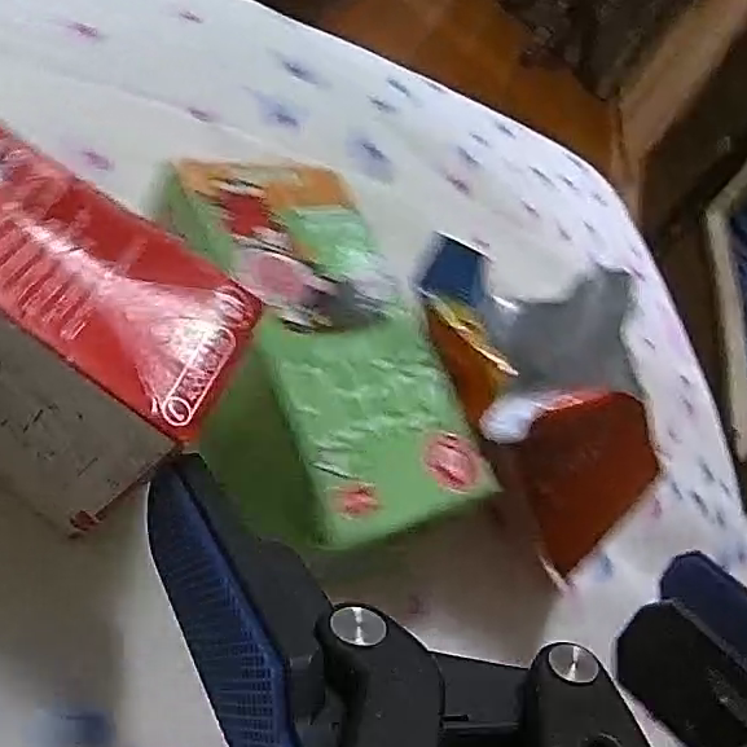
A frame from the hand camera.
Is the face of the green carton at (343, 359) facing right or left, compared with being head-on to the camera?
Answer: Right.
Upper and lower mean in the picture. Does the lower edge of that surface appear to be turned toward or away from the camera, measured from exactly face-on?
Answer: Toward the camera.
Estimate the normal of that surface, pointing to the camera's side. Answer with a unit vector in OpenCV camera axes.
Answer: [0.60, -0.52, -0.61]
